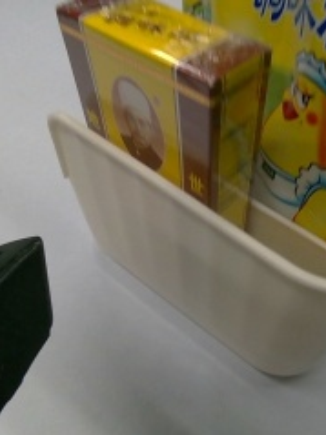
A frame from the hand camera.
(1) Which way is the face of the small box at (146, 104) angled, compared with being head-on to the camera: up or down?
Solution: Down
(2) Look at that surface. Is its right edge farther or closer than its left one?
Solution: Closer
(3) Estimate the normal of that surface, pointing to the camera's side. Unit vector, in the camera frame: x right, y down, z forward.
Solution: [-0.68, 0.58, -0.45]
